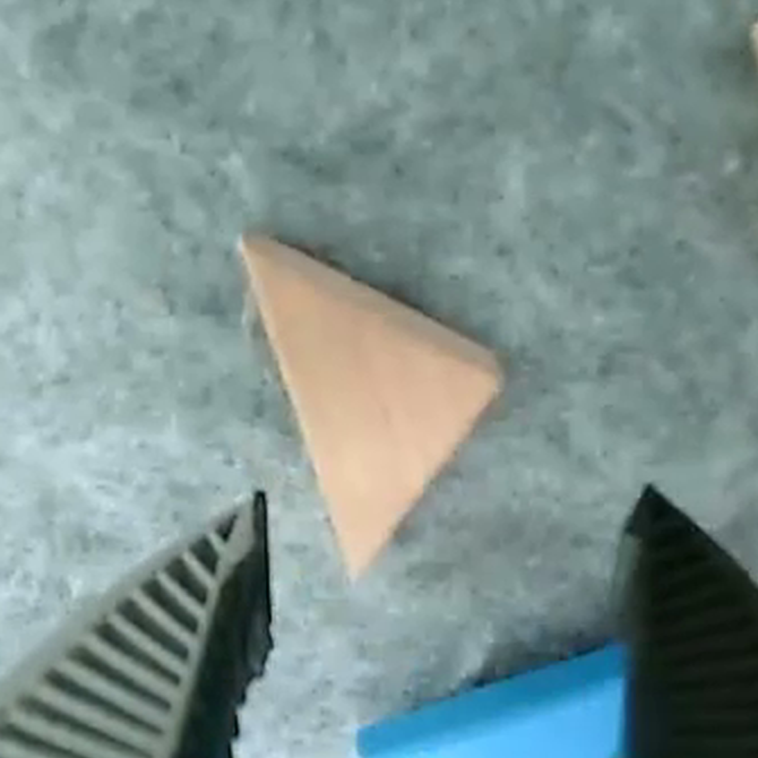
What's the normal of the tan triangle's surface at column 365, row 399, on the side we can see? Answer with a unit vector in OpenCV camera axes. [-0.01, 0.29, -0.96]
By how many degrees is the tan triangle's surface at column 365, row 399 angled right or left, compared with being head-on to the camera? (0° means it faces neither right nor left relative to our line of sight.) left by 1 degree
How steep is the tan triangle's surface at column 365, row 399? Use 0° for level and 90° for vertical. 8 degrees
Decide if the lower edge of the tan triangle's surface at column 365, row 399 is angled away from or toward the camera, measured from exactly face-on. away
